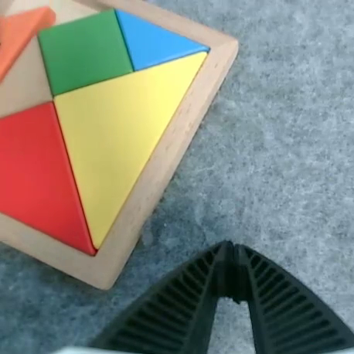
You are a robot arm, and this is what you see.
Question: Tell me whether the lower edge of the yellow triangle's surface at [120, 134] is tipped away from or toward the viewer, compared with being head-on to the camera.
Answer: Toward

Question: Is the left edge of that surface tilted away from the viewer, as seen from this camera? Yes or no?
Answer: Yes

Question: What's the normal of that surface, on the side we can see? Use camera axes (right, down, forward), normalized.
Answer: [-0.15, -0.26, -0.95]

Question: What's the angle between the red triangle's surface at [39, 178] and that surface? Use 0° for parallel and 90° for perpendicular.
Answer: 2°

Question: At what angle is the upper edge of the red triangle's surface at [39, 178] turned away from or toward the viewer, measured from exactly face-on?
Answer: 17° away

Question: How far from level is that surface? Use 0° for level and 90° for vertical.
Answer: 1°

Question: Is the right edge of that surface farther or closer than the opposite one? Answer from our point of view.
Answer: Closer

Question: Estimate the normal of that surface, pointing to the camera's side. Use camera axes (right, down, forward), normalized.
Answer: [-0.18, -0.26, -0.95]

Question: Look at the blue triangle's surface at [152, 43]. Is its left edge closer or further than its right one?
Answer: Further

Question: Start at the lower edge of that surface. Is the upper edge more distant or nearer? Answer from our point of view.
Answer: More distant

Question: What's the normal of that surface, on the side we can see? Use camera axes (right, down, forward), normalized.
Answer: [-0.16, -0.29, -0.94]

